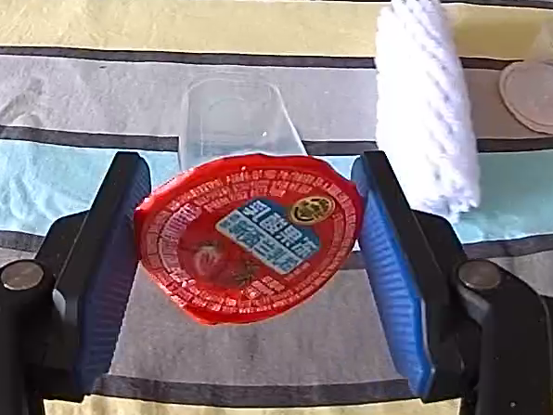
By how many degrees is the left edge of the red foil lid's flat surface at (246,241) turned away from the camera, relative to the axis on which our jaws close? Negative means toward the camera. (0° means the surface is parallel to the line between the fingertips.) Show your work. Normal (right, down, forward): [0.17, 0.57, -0.81]
Line between the fingertips: [1.00, 0.00, 0.05]
Result: -7
